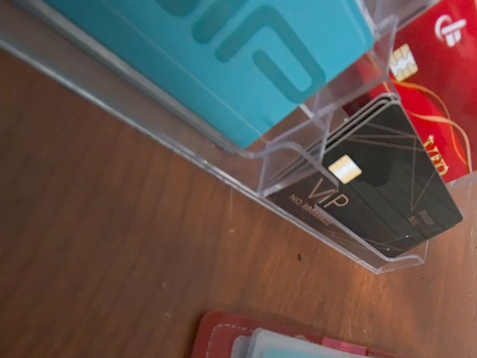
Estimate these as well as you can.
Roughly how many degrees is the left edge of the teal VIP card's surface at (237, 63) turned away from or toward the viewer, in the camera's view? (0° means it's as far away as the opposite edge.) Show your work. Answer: Normal (right, down, forward): x=0.02, y=0.74, z=-0.67
Result: 0 degrees
